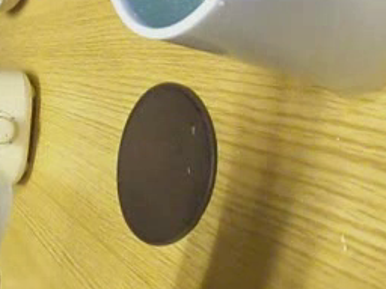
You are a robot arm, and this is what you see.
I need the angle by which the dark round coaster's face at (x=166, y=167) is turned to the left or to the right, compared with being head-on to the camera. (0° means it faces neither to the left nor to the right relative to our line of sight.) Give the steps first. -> Normal (right, down, forward): x=-0.80, y=-0.07, z=-0.60
Result: 56 deg to the left
